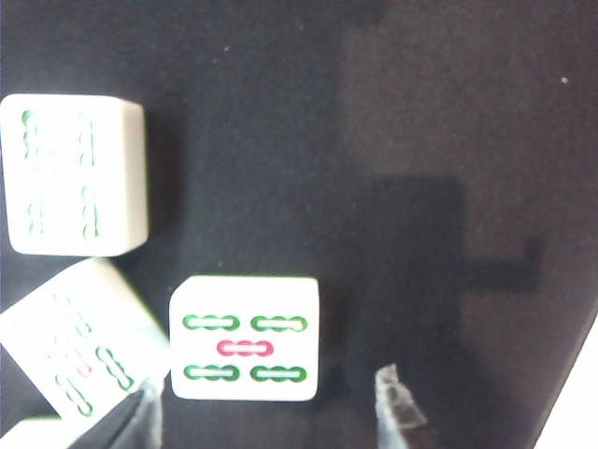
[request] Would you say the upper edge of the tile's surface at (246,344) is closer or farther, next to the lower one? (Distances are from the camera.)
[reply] closer
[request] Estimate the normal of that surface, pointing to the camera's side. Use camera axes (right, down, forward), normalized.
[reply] [-0.05, 0.12, -0.99]
